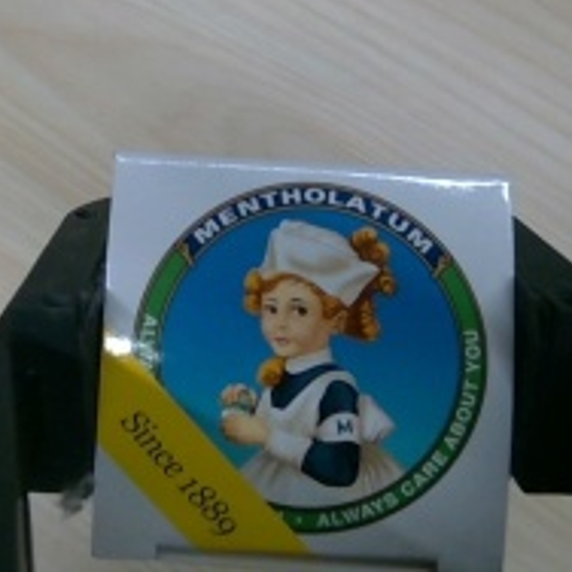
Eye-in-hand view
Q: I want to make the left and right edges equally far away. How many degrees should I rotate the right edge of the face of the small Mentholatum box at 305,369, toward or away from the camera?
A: Turn it 7 deg toward the camera.
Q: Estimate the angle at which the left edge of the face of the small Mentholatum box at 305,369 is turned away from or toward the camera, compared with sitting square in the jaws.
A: 0 deg.
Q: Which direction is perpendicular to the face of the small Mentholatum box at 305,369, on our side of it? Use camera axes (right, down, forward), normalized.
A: x=0.10, y=-0.03, z=-0.99
